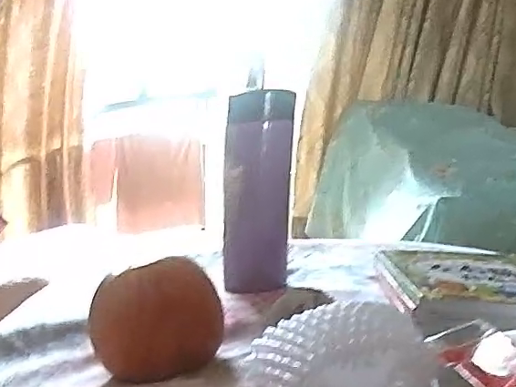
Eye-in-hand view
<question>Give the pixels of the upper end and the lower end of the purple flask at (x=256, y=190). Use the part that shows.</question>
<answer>(x=266, y=89) and (x=252, y=293)</answer>
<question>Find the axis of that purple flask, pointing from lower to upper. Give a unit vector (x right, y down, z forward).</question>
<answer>x=0.01, y=-1.00, z=-0.04</answer>
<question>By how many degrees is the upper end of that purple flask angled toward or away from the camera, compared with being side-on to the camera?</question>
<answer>2 deg toward</answer>
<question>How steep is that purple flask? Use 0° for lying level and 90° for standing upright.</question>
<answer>87 deg</answer>
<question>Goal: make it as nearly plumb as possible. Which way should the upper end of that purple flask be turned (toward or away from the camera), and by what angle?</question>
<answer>Turn it 2 deg toward the camera</answer>
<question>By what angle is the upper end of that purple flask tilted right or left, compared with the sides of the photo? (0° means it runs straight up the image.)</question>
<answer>4 deg right</answer>
